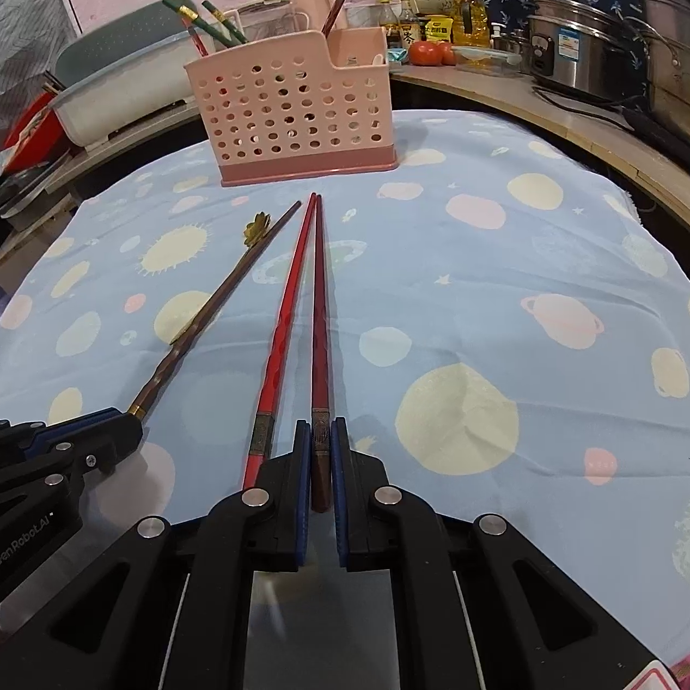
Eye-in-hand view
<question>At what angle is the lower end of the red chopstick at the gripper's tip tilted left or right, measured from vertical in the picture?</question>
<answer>0°</answer>
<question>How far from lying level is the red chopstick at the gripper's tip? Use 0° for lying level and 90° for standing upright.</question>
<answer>4°</answer>
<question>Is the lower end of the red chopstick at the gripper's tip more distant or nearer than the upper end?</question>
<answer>Nearer</answer>
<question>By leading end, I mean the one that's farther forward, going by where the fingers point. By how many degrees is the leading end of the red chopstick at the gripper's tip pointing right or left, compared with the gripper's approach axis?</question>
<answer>1° left</answer>
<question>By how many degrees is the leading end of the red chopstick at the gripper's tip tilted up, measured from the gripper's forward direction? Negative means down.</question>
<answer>33</answer>
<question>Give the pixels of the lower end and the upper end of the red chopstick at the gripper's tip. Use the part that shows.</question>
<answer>(x=321, y=512) and (x=319, y=195)</answer>
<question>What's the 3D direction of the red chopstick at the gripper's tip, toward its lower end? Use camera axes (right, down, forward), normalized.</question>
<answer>x=0.05, y=0.74, z=-0.67</answer>
